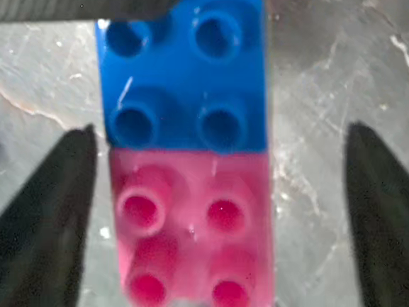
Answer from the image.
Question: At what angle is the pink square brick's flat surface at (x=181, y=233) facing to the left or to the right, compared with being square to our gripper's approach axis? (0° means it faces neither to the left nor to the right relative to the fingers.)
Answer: 6 degrees to the left

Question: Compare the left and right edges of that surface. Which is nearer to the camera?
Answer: the right edge

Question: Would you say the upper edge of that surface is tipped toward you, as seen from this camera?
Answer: yes

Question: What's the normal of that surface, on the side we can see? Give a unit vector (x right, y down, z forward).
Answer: x=-0.13, y=0.56, z=-0.82

